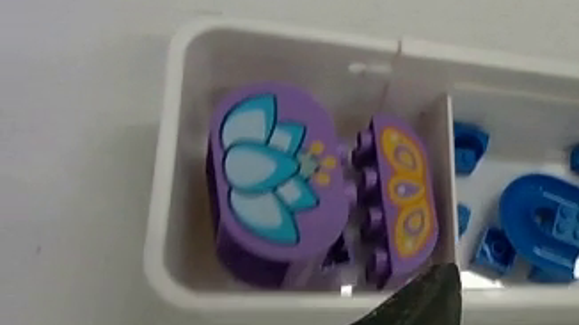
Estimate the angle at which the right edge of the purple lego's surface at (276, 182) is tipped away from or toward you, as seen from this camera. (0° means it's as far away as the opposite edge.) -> away from me by 8 degrees
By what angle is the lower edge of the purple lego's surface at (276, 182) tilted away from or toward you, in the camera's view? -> toward me by 26 degrees
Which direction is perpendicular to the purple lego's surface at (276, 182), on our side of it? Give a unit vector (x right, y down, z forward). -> (0.14, -0.45, -0.88)
